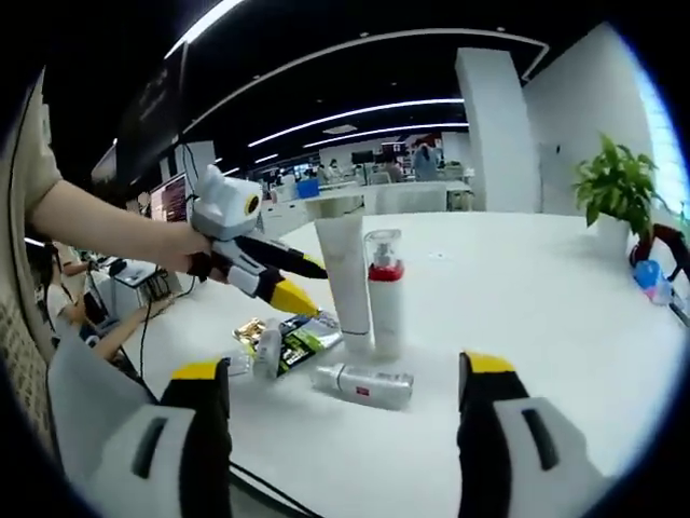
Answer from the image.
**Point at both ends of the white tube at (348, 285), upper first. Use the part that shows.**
(336, 216) and (361, 353)

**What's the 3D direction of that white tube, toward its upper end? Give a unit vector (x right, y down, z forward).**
(-0.17, -0.94, -0.30)

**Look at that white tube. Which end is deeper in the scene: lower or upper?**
Lower

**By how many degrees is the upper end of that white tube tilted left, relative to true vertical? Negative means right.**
1

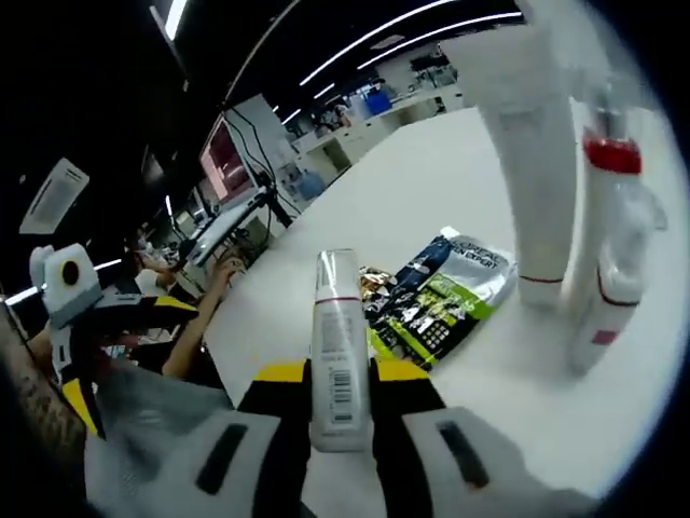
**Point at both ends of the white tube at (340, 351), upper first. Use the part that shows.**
(338, 249) and (342, 451)

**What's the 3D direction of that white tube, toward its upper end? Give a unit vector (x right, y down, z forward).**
(-0.03, -0.73, 0.69)

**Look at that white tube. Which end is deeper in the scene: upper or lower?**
Upper

